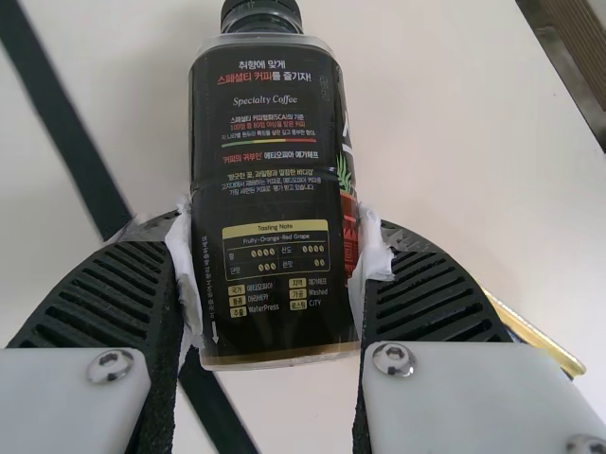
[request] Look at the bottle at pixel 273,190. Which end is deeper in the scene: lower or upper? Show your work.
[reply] Ends: upper 268,0; lower 278,366
Axis, lower to upper (right, down, forward): (-0.04, -0.99, 0.16)
Result: upper
